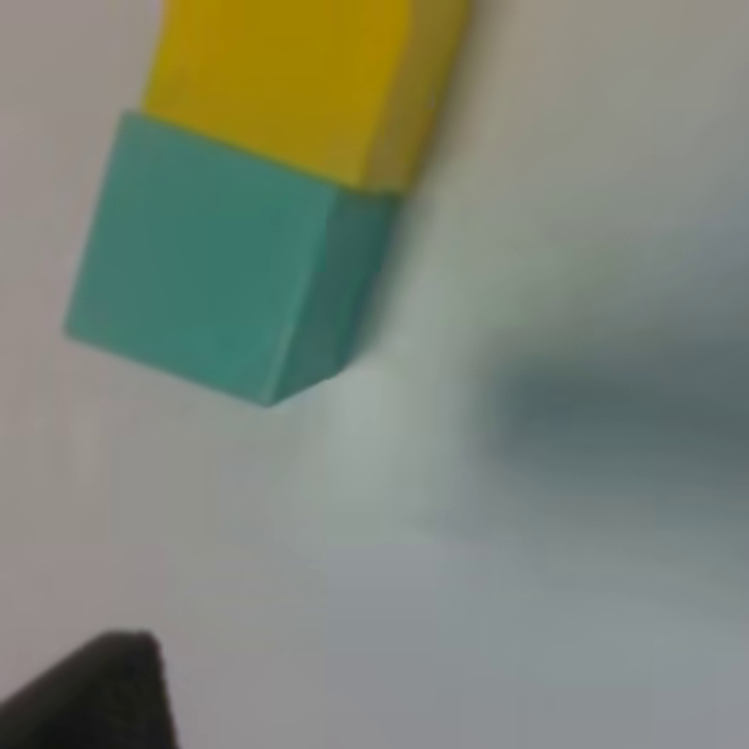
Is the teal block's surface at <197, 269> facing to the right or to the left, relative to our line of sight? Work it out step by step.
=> Normal (right, down, forward): (-0.27, 0.11, -0.96)
Result: To the left
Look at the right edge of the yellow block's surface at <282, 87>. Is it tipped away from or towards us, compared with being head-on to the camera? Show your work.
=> Normal (right, down, forward): (-0.23, 0.07, -0.97)
Result: Towards us
